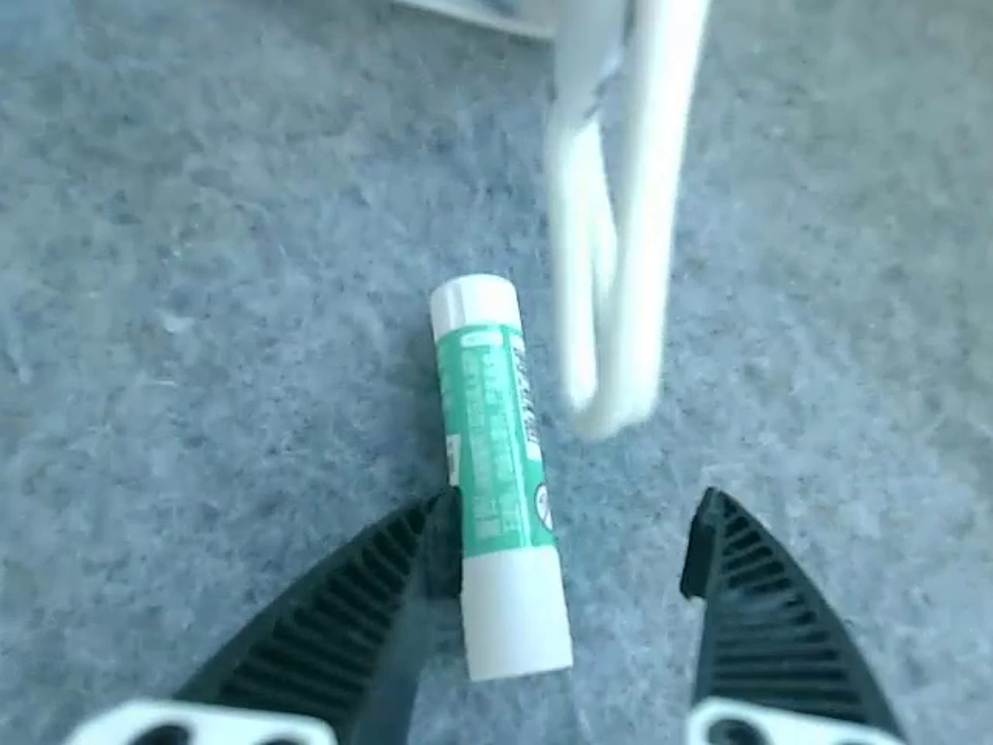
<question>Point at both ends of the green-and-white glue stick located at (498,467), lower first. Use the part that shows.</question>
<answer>(522,676) and (475,274)</answer>
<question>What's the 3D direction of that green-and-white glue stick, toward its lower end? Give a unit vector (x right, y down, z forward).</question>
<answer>[0.11, 0.92, -0.37]</answer>
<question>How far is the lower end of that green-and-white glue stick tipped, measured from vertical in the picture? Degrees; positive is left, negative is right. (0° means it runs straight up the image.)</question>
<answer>-7</answer>
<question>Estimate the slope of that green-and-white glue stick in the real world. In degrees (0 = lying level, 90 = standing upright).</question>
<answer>1 degree.</answer>
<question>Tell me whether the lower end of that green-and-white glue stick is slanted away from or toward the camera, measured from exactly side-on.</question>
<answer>Toward the camera.</answer>
